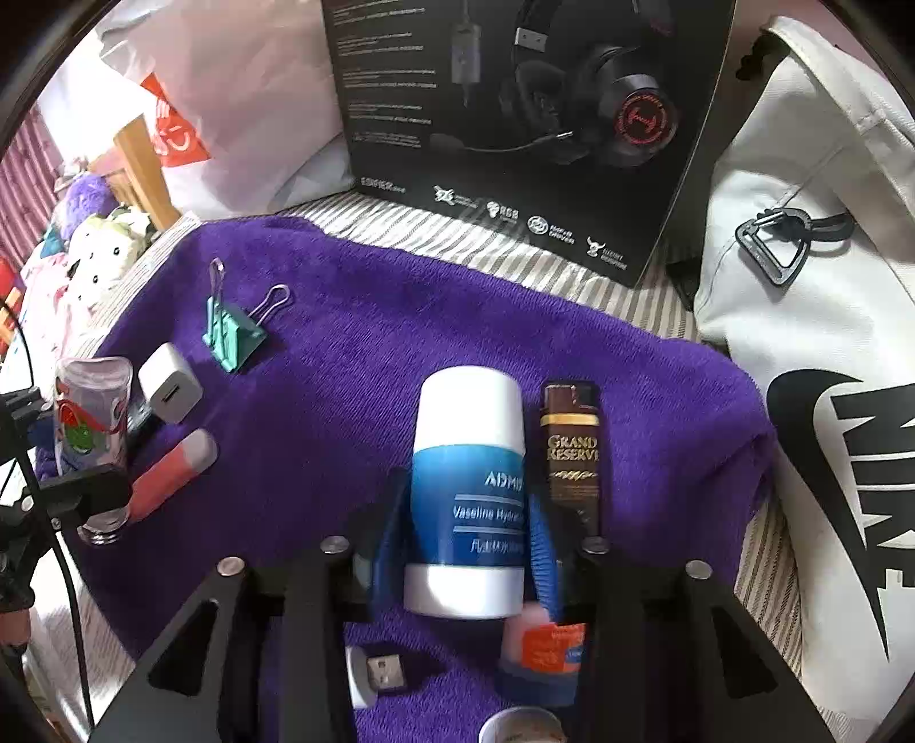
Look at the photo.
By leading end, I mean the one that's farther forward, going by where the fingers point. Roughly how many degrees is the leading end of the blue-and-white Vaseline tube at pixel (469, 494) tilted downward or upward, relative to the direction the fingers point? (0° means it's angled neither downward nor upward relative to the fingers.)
46 degrees up
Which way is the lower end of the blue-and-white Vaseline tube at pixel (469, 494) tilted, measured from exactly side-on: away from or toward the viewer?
toward
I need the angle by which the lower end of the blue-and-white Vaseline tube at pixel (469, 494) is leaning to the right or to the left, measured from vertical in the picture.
3 degrees left
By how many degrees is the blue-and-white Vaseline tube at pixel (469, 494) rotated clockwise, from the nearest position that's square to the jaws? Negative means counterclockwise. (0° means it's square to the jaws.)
4
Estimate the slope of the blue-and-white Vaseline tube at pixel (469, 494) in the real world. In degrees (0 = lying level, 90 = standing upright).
1 degree
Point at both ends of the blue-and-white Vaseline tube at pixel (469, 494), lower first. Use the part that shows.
(462, 620) and (475, 365)
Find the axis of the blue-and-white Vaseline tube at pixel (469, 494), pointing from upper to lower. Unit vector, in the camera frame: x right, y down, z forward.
x=-0.06, y=0.85, z=-0.53
